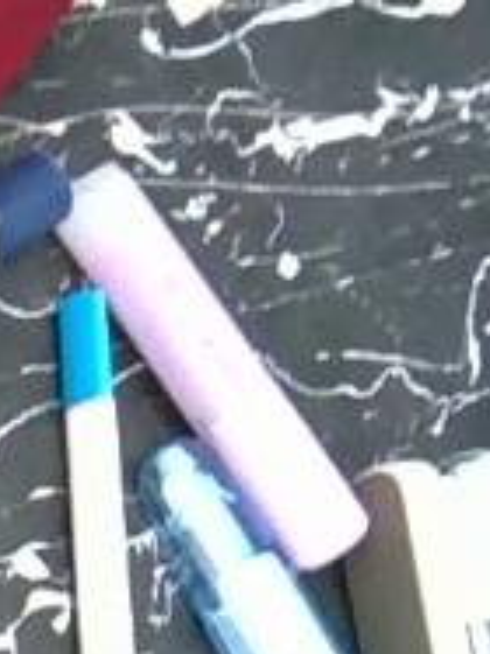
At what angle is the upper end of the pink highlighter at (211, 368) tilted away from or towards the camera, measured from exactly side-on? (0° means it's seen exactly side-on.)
away by 5°
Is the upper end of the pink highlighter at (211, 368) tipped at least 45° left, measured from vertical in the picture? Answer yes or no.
no
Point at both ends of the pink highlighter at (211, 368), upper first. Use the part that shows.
(77, 181) and (343, 555)
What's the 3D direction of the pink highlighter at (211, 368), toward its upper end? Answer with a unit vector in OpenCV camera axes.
x=-0.58, y=-0.81, z=0.09
